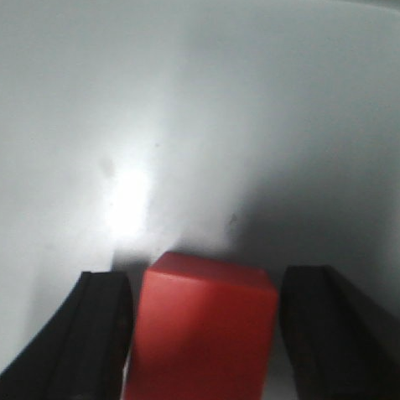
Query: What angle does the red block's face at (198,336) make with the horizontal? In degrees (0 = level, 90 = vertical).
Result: 6°
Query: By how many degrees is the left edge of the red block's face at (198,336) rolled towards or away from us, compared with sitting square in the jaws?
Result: 1° away
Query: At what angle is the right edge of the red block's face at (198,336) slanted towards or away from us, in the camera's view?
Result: 0°
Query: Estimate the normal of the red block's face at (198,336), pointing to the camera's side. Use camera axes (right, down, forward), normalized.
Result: (0.00, -0.04, -1.00)
